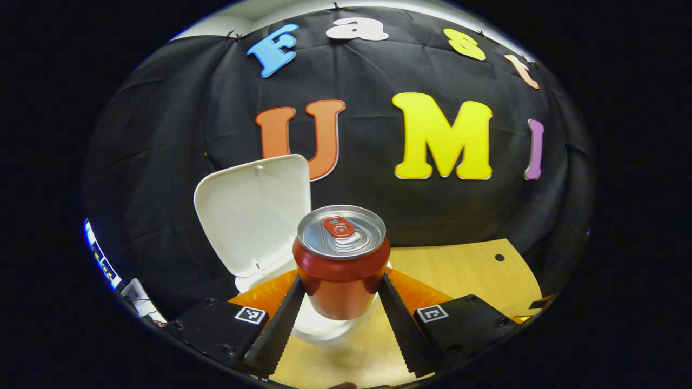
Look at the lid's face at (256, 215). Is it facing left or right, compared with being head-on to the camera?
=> Right
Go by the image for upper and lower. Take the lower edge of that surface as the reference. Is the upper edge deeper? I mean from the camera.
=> No
